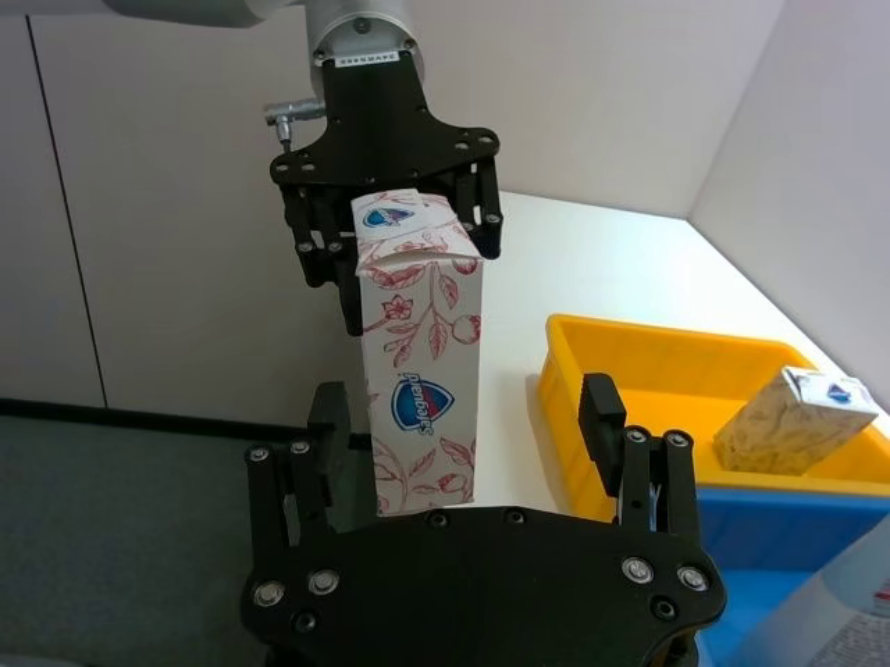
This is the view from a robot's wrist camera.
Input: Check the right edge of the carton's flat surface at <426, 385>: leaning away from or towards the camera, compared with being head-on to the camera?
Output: Away from the camera
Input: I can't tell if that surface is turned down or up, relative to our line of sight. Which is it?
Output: Down
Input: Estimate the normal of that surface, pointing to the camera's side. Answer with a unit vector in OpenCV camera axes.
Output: (0.18, 0.47, -0.87)
